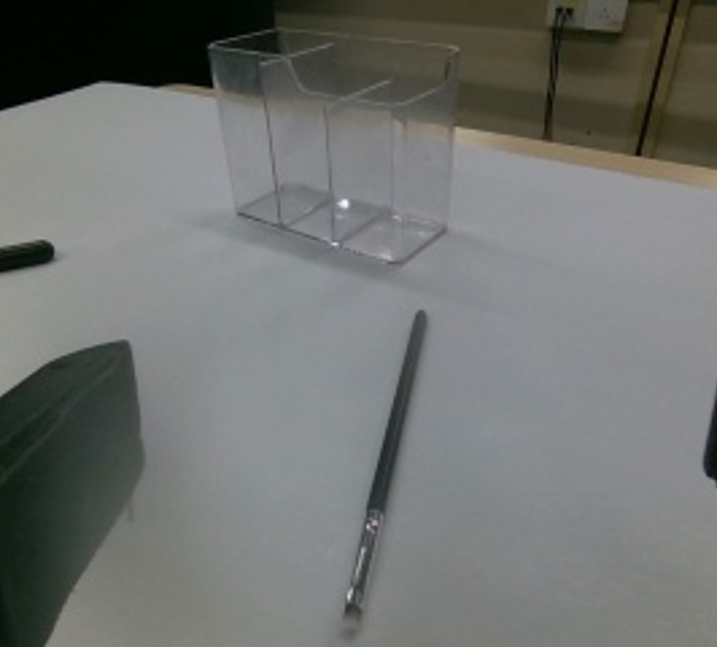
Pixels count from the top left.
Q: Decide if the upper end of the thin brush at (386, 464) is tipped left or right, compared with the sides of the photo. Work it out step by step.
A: Ends: upper (422, 311); lower (347, 635)
Result: Right
